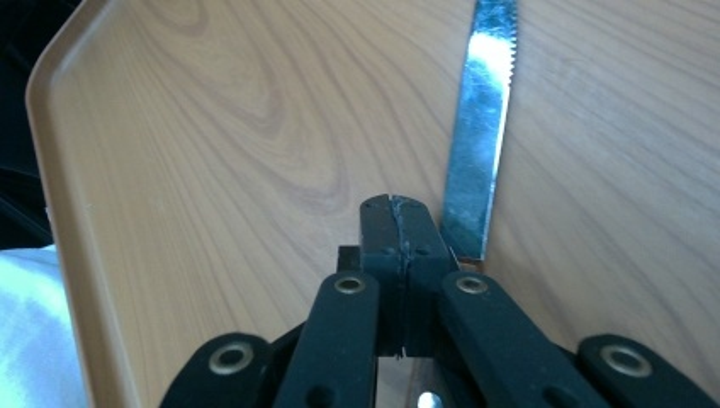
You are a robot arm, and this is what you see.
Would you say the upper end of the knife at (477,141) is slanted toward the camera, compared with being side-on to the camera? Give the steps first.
Ends: upper (498,0); lower (457,264)
Axis, lower to upper (right, down, forward): x=0.21, y=-0.95, z=0.22
Result: No
